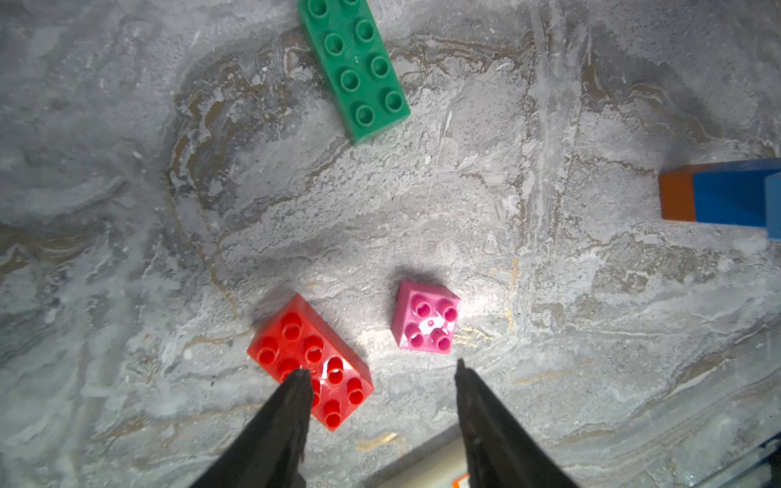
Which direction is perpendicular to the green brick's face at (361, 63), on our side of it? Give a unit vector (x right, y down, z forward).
x=0.21, y=0.11, z=-0.97
